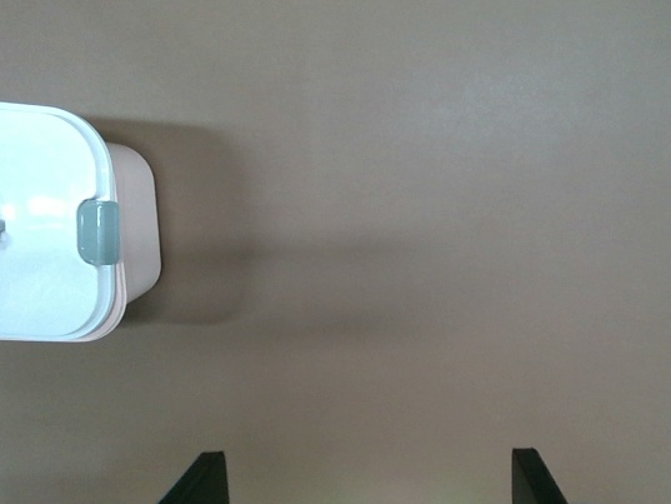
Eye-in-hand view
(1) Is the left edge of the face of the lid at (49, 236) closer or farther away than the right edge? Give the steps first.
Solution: Normal (right, down, forward): x=-0.11, y=0.17, z=-0.98
Result: farther away
